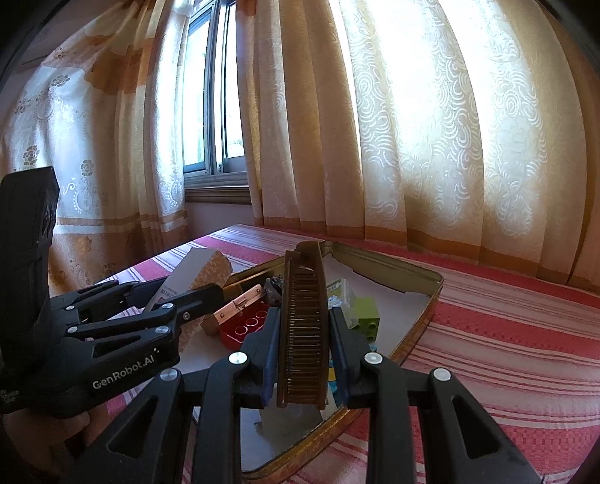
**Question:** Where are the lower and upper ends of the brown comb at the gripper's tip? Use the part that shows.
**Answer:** <303, 408> and <303, 241>

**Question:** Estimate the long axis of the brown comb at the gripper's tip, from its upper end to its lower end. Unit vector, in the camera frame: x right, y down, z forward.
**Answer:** x=-0.01, y=0.75, z=-0.66

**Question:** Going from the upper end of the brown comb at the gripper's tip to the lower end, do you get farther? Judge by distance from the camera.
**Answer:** no

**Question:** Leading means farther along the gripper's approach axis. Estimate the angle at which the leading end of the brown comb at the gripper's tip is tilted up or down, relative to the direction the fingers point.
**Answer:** 37° up

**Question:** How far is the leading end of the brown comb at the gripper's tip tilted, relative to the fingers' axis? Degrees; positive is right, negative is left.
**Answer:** 0

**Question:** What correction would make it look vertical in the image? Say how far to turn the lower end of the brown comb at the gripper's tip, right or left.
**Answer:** 0°

